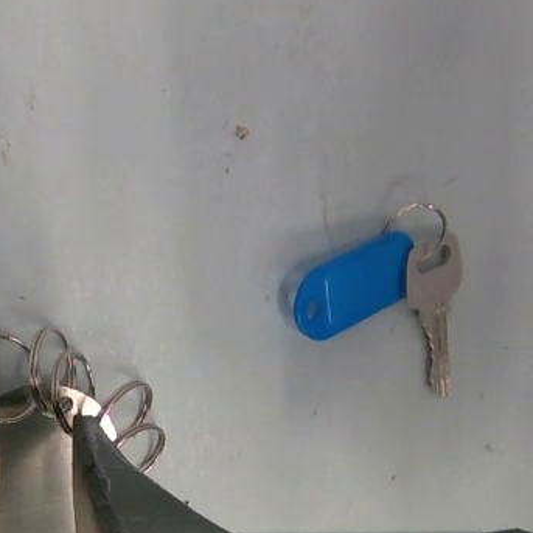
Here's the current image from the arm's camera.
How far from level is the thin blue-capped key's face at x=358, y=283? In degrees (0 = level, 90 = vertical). 8°
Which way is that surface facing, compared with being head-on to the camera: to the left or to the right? right
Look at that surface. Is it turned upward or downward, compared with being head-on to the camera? down
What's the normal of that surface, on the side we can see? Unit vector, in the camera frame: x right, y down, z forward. x=0.67, y=0.10, z=-0.73
